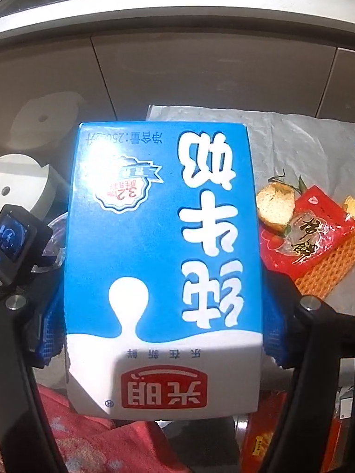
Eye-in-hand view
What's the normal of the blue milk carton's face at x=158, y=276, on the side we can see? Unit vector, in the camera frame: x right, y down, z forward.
x=0.06, y=-0.17, z=-0.98
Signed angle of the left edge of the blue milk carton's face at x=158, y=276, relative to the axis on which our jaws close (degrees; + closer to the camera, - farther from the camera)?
0
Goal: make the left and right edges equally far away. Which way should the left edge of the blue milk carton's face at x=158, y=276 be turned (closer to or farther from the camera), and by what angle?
0 deg
